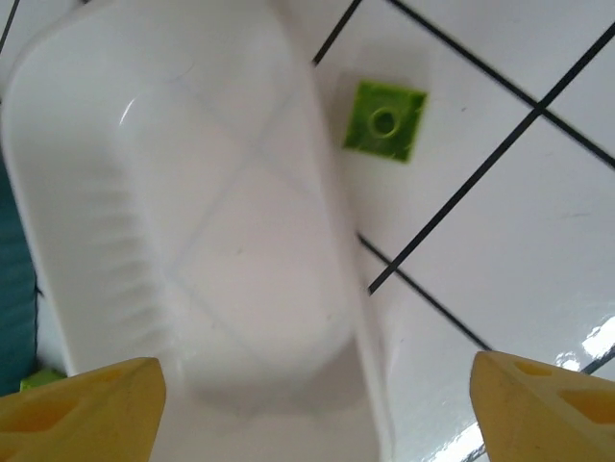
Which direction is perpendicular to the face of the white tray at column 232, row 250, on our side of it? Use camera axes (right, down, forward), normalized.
(-0.31, 0.14, -0.94)
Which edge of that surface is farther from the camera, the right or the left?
left
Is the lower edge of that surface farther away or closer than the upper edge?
farther away
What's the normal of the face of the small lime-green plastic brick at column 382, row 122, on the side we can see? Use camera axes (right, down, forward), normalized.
(-0.29, 0.11, -0.95)
